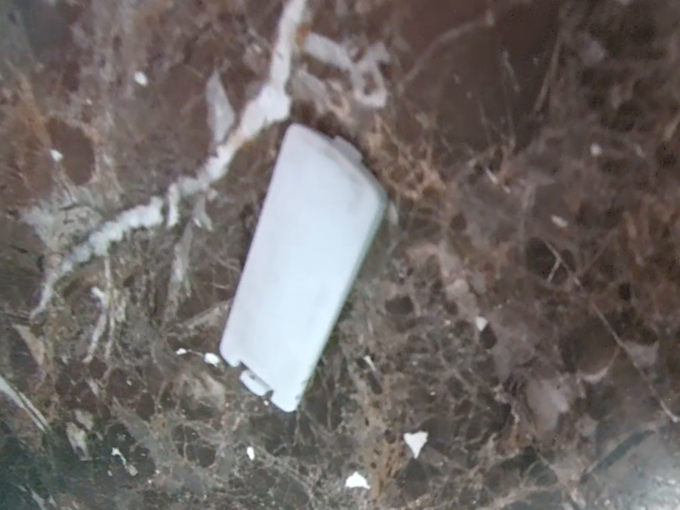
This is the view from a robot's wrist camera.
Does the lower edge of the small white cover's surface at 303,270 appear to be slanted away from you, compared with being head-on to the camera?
Yes.

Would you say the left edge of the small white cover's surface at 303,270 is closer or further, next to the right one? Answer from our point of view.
Further.

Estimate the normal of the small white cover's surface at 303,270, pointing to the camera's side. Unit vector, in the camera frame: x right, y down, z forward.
[-0.67, 0.10, -0.74]

